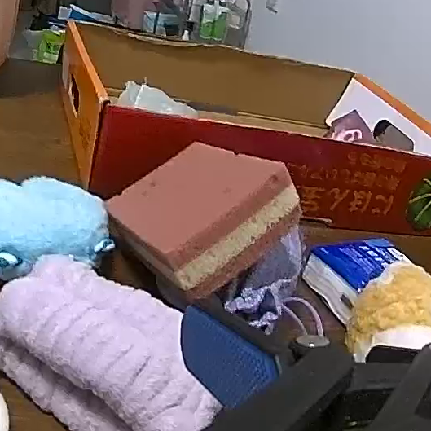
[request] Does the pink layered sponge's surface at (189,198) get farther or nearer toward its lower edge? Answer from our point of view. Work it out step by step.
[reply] Normal (right, down, forward): (-0.43, -0.79, -0.44)
Result: Nearer.
